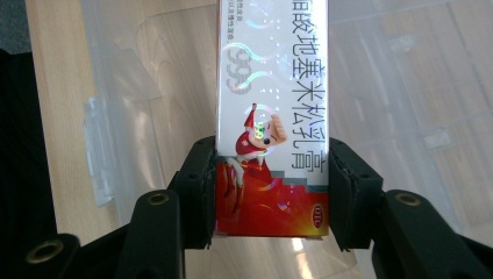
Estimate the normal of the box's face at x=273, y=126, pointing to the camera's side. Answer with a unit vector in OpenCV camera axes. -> [-0.04, -0.08, -1.00]
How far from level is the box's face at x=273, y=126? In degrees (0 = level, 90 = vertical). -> 8 degrees
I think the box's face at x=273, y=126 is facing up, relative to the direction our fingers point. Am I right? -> Yes
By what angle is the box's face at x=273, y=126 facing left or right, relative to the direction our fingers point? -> Left by 3 degrees
